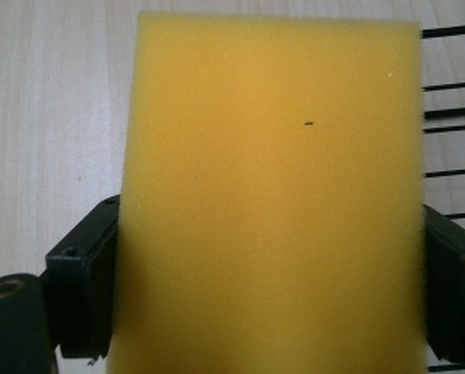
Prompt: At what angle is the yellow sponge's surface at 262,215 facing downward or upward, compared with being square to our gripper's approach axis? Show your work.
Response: Normal (right, down, forward): x=0.05, y=-0.03, z=-1.00
Fingers: x=-0.03, y=-0.31, z=0.95
Result: Up by 20°.

